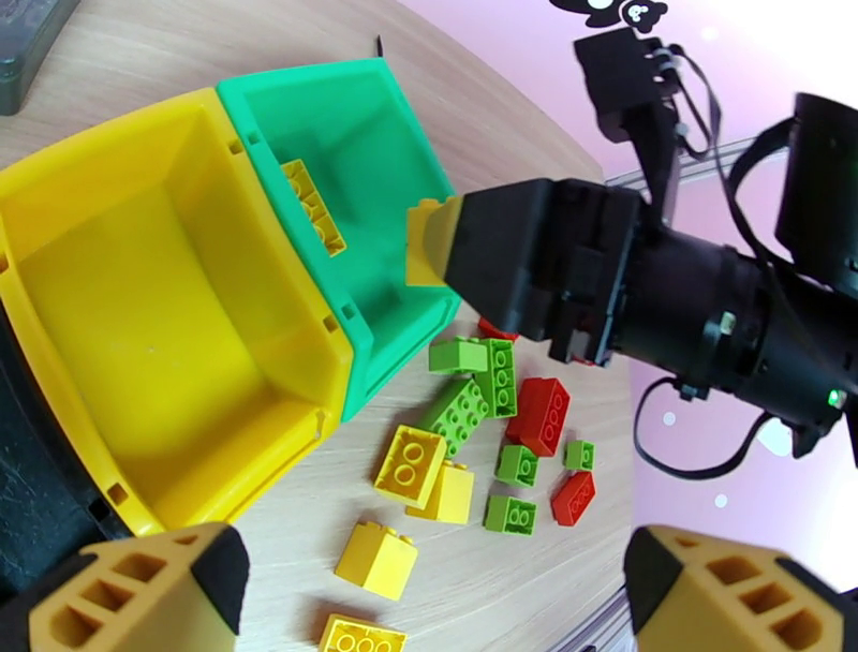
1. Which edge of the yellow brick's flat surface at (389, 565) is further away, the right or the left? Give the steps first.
Normal (right, down, forward): x=0.70, y=-0.16, z=-0.69
Result: right
